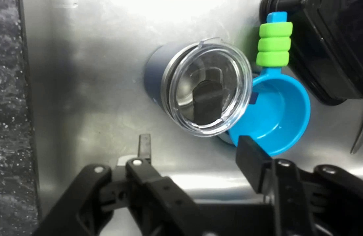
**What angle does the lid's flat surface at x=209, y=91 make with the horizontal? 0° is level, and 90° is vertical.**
6 degrees.

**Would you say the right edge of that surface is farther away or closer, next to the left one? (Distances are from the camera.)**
Farther away.

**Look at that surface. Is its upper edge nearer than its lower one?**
Yes.

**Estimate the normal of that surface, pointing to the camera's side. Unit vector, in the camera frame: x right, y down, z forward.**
[0.20, 0.30, -0.93]

